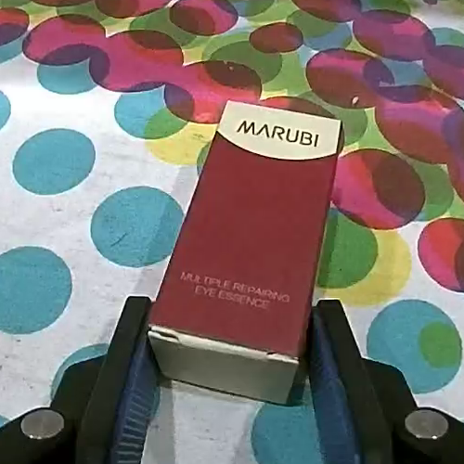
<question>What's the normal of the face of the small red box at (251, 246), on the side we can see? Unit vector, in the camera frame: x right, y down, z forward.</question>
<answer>[-0.01, -0.51, -0.86]</answer>
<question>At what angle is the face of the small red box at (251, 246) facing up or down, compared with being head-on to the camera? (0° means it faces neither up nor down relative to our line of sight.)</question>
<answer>up by 29 deg</answer>
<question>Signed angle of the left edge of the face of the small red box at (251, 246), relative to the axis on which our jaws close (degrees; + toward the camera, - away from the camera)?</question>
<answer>-1</answer>
